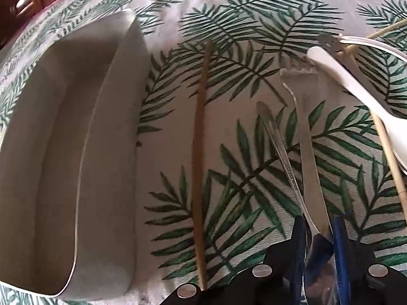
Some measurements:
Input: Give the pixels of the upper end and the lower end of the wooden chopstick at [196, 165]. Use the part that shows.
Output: [209, 40] and [205, 290]
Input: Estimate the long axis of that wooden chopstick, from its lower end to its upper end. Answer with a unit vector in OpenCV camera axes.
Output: [0.01, -0.87, 0.49]
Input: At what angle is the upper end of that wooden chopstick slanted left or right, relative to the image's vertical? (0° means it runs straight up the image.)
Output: Right by 1 deg.
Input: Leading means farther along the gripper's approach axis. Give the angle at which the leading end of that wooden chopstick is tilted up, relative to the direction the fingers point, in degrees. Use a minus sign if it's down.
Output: 50
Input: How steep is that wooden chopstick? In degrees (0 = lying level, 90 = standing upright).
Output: 0 deg.
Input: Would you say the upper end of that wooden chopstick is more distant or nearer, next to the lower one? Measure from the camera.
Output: More distant.
